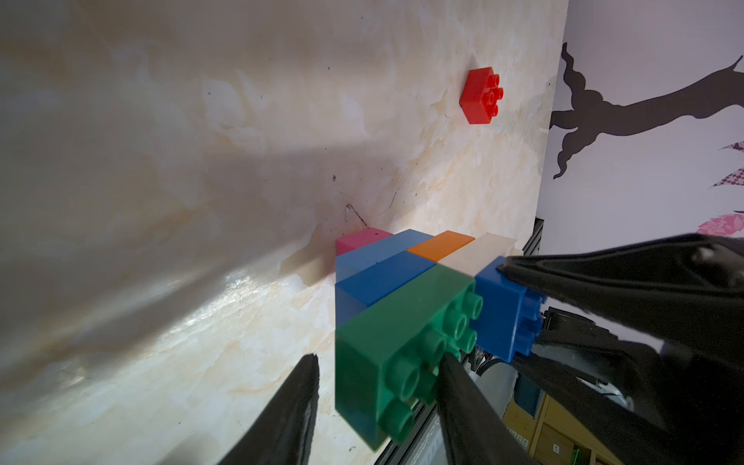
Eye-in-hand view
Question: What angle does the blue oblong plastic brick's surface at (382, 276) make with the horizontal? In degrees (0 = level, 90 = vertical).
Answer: 90 degrees.

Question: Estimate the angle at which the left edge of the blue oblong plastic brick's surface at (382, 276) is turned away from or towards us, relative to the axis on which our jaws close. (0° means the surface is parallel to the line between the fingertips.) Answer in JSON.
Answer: {"direction": "towards", "degrees": 1}

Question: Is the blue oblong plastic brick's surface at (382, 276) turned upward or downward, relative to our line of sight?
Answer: Up.

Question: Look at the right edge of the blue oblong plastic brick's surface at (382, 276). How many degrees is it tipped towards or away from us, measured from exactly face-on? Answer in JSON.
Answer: {"direction": "away", "degrees": 2}

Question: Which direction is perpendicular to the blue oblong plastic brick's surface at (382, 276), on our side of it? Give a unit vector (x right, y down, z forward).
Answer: (0.00, -0.94, -0.34)

